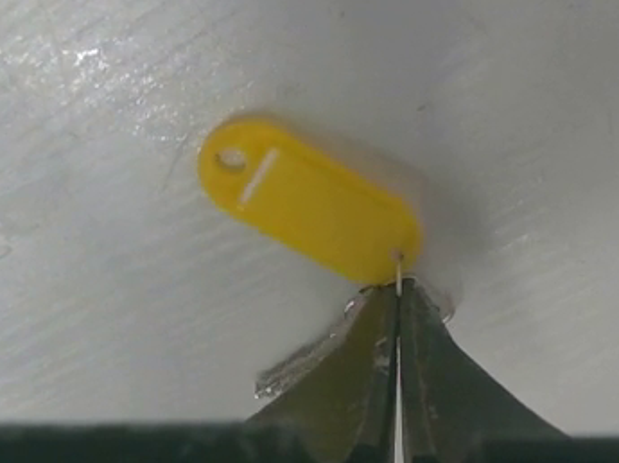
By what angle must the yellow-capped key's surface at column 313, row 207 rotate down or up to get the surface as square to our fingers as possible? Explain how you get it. Normal (right, down, forward): x=0.02, y=0.49, z=-0.87
Fingers: x=0.09, y=-0.78, z=0.62
Result: turn it down by 22 degrees
